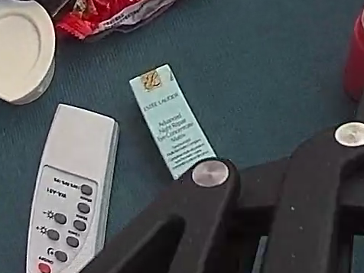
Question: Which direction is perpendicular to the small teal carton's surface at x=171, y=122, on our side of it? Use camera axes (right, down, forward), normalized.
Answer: [-0.19, -0.36, -0.91]

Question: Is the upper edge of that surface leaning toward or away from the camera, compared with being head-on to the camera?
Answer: away from the camera

